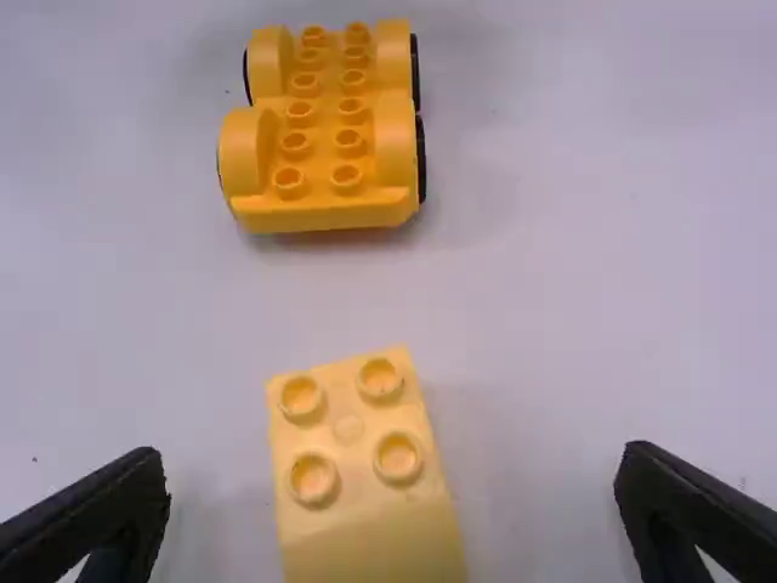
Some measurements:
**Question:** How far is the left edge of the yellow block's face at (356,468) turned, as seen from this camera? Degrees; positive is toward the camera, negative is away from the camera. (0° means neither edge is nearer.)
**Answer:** -5

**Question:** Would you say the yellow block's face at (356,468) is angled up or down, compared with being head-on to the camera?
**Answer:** up

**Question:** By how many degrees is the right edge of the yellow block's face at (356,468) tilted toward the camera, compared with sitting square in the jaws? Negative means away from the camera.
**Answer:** 1

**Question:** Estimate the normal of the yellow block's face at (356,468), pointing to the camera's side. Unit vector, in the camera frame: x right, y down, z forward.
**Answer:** (-0.03, -0.59, -0.81)

